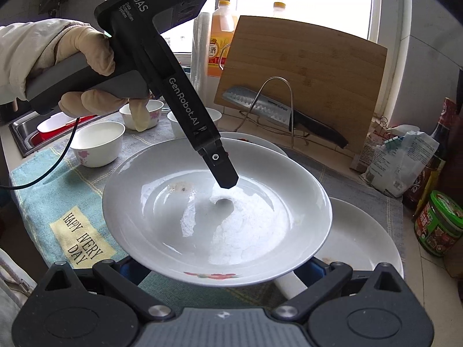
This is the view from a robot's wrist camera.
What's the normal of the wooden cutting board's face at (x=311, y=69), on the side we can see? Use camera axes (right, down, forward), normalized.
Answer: (-0.46, 0.14, -0.88)
